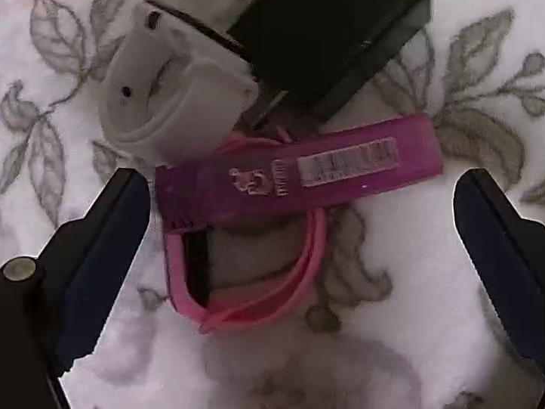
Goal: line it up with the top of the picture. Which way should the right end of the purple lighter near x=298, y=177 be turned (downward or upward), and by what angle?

turn it downward by 13 deg

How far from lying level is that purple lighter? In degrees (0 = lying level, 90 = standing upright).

10 deg

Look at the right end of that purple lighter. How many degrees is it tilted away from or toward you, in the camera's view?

0 deg

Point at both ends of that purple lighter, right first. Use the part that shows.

x=438, y=142 and x=157, y=205

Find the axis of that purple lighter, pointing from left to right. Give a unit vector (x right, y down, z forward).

(0.97, -0.21, -0.07)

